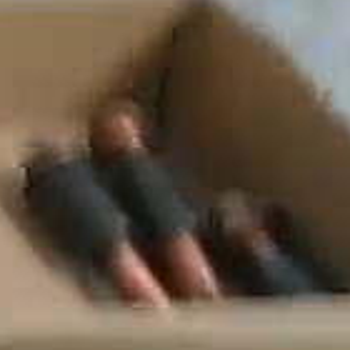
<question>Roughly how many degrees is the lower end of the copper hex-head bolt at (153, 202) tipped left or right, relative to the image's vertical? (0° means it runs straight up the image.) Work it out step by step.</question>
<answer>Ends: lower (209, 301); upper (99, 108)
Result: Right by 30°</answer>
